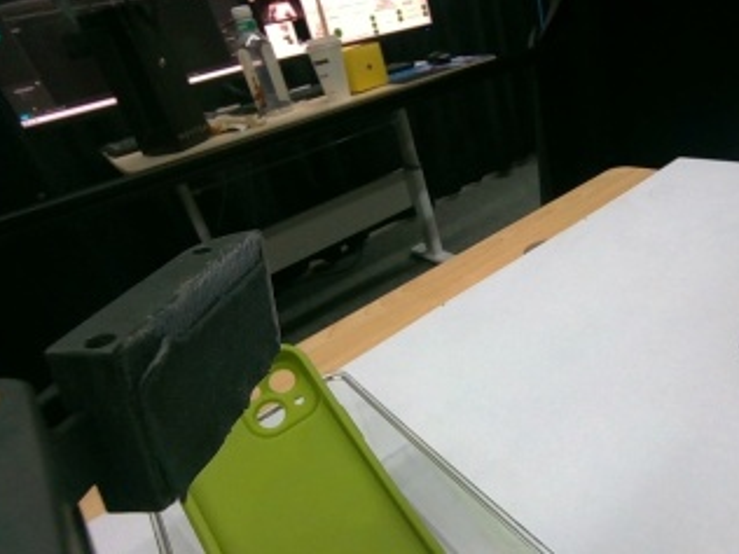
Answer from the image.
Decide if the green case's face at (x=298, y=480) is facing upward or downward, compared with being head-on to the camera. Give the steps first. Normal (right, down, forward): x=-0.01, y=-0.55, z=-0.83
Result: upward
